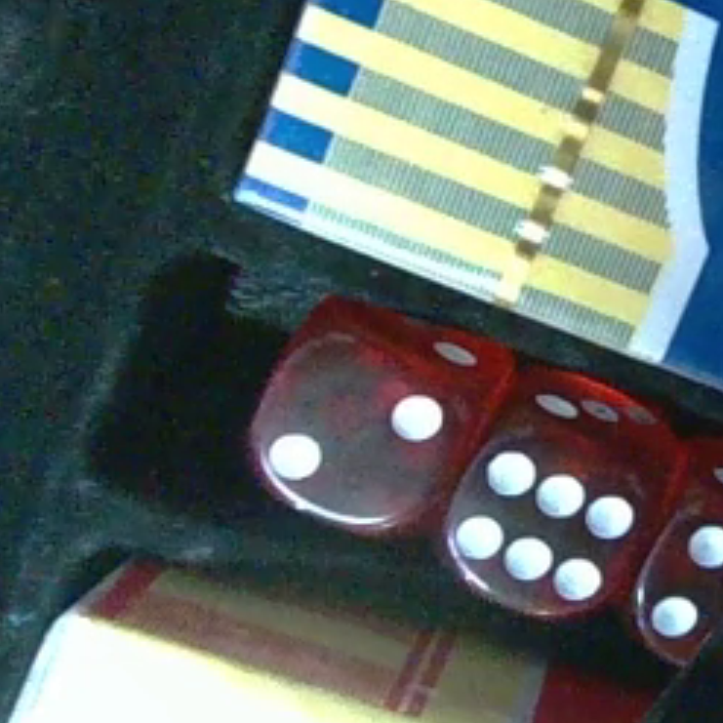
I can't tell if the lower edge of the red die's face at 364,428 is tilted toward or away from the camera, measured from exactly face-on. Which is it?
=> Away
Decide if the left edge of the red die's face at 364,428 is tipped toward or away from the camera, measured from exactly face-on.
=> Away
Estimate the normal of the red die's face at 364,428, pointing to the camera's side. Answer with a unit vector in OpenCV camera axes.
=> [-0.32, 0.22, -0.92]
